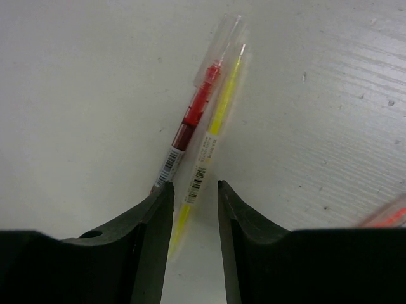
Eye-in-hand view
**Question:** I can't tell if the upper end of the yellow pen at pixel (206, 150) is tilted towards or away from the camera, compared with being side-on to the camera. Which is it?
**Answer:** Towards.

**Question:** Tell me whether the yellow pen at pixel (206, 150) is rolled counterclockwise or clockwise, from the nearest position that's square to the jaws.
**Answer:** Clockwise.

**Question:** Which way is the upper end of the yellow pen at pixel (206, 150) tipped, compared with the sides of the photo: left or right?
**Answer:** Right.

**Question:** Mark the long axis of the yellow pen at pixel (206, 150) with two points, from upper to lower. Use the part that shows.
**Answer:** (244, 43) and (169, 254)

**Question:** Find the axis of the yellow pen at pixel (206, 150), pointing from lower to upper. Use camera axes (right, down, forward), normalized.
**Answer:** x=0.32, y=-0.92, z=-0.23

